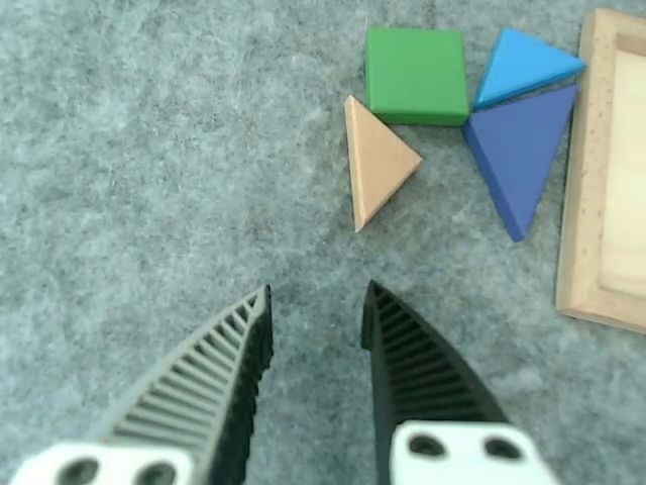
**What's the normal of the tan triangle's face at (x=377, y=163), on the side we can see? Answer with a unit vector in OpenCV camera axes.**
x=0.15, y=-0.23, z=-0.96

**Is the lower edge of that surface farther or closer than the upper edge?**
closer

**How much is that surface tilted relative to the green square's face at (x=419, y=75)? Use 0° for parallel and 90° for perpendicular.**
4 deg

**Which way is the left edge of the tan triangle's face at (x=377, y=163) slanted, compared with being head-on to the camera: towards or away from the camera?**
towards

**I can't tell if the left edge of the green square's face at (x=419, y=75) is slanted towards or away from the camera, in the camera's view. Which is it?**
towards

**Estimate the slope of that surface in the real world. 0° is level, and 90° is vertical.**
2 deg

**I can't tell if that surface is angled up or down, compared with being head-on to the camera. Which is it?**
up

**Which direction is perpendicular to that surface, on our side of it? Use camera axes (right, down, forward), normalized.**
x=0.07, y=-0.24, z=-0.97

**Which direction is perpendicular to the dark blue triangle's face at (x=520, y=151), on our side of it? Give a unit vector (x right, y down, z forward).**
x=0.08, y=-0.24, z=-0.97

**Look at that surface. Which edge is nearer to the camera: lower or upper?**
lower

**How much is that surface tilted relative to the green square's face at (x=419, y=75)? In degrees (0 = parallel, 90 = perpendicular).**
1 deg

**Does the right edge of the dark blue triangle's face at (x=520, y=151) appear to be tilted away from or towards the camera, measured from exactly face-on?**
away

